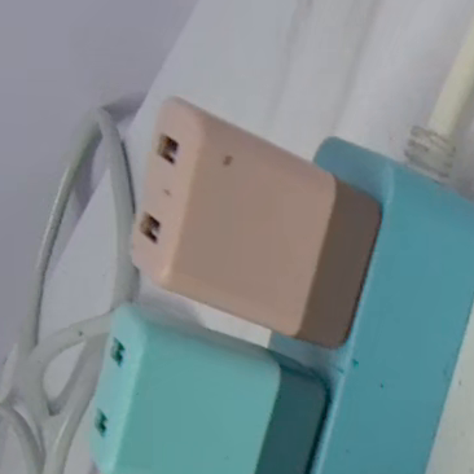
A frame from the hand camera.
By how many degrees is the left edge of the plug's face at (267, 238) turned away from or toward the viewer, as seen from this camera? 18° toward
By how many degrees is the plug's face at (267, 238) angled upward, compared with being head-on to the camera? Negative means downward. -11
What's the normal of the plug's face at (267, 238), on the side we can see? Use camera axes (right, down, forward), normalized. [0.29, 0.19, -0.94]
